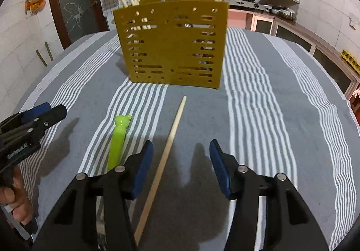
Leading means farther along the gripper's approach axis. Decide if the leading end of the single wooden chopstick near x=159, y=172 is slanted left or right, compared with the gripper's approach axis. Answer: right
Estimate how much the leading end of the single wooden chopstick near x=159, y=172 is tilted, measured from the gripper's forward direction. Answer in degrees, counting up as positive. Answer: 36
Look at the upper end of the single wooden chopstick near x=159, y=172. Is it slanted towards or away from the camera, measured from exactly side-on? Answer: away
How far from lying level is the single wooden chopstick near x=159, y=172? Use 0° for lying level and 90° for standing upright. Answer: 1 degree
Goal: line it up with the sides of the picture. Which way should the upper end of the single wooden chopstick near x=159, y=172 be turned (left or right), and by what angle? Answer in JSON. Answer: {"turn": "left", "degrees": 19}
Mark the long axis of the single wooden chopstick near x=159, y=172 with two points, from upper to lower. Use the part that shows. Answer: x=185, y=96 and x=134, y=245
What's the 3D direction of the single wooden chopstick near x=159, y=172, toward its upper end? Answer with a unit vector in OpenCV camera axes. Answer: [0.26, -0.83, 0.50]
